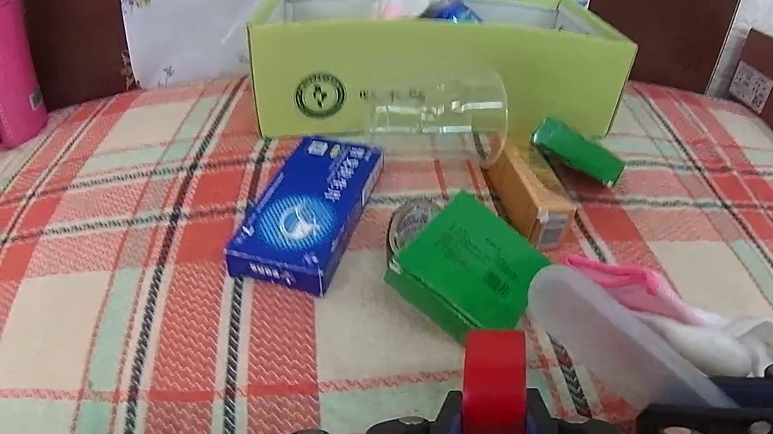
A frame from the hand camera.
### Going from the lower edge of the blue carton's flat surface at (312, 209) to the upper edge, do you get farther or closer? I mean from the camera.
farther

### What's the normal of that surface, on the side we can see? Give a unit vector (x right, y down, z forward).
[0.03, -0.74, -0.68]

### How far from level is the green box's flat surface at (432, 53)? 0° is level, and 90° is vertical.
89 degrees

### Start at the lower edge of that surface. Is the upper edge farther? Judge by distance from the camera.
no

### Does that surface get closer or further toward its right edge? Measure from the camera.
further

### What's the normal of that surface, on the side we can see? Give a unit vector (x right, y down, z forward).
[0.08, 0.67, -0.74]

